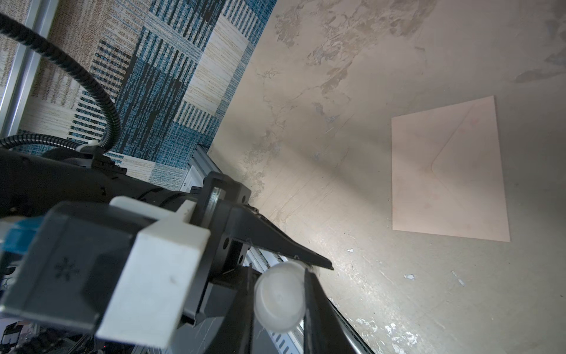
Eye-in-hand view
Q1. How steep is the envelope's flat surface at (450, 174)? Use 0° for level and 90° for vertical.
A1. 0°.

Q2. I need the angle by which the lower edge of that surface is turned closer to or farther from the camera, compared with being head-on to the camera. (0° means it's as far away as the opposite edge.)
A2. 12° closer.

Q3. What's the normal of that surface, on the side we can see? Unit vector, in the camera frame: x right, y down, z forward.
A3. [-0.62, -0.20, -0.76]

